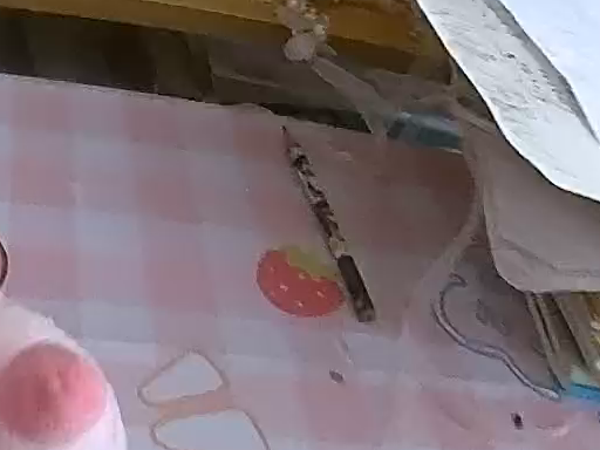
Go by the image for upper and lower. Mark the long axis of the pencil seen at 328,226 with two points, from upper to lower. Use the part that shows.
283,131 and 370,322
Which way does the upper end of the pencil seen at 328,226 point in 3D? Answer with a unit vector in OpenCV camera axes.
[-0.28, -0.65, 0.70]
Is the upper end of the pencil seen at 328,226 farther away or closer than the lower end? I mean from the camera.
farther away
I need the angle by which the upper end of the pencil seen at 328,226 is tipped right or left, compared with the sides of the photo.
24 degrees left
